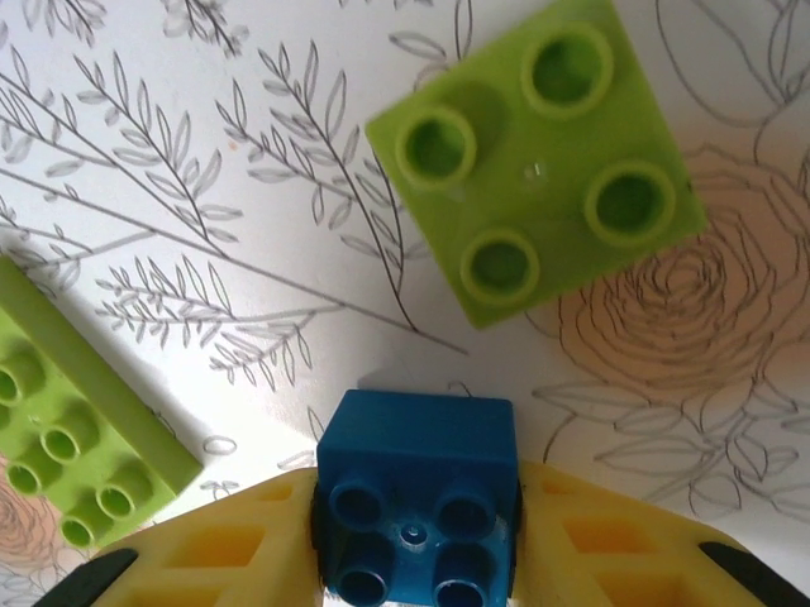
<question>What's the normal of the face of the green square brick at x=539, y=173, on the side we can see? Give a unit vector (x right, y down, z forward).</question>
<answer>(-0.24, 0.27, -0.93)</answer>
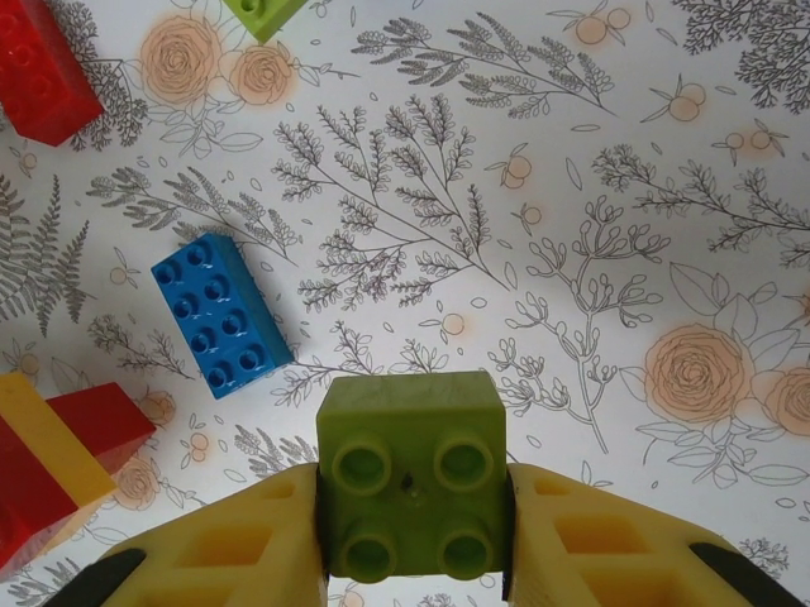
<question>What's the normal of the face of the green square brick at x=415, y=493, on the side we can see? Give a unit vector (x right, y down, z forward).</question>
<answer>(-0.02, 0.08, -1.00)</answer>
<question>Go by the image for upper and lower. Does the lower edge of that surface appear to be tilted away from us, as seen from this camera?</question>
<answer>yes</answer>
